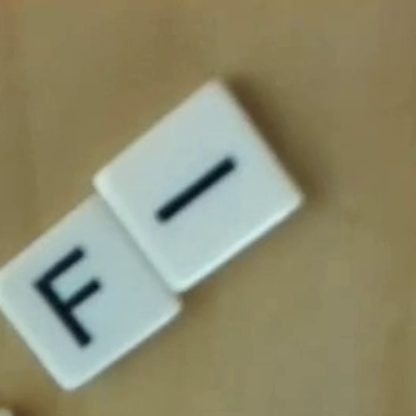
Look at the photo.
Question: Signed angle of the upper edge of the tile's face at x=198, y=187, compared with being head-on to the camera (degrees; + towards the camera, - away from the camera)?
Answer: 5

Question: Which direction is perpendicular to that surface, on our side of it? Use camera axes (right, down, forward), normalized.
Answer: [0.04, 0.10, -0.99]

